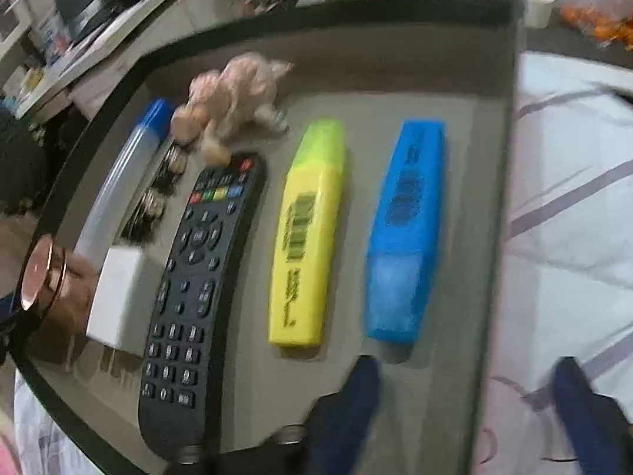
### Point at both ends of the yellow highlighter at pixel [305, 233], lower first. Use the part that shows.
[293, 350] and [329, 118]

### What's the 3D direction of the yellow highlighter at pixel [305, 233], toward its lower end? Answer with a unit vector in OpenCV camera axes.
(-0.12, 0.92, -0.37)

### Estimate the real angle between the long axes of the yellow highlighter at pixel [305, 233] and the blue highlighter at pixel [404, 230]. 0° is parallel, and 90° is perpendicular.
8 degrees

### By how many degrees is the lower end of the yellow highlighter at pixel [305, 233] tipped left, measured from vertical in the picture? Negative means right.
9

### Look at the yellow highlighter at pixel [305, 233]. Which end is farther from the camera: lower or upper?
upper

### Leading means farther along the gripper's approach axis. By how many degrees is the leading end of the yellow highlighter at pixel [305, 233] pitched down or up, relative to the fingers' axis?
up by 58 degrees

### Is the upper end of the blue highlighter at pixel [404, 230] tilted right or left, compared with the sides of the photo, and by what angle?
right by 8 degrees

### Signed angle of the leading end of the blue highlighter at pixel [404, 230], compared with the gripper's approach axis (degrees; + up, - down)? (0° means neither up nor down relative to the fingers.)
51

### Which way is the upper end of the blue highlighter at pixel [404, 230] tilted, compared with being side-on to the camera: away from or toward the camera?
away

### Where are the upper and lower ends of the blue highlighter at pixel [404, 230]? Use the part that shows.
[423, 118] and [391, 344]

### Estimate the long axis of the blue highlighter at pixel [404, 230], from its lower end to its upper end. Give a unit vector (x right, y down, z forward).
(0.22, -0.87, 0.45)

